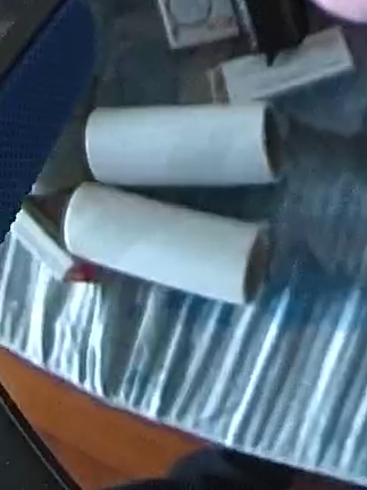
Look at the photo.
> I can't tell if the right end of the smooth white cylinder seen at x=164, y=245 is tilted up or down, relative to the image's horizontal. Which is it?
down
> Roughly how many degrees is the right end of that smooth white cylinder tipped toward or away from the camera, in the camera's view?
toward by 22 degrees
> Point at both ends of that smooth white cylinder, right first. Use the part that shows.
x=265, y=272 and x=66, y=212
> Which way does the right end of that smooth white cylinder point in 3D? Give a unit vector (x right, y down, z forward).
[0.91, 0.24, -0.35]
